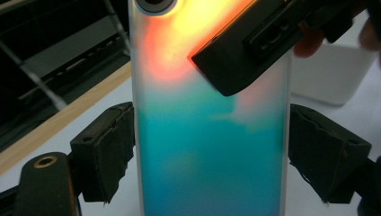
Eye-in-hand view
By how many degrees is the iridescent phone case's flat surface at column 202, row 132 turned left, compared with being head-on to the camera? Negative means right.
-4
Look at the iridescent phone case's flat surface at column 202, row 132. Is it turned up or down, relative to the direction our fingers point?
Up
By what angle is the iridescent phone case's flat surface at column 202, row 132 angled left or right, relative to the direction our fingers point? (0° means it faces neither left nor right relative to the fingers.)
Right by 1°
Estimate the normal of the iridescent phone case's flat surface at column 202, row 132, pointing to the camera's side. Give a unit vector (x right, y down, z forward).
[0.01, 0.07, -1.00]
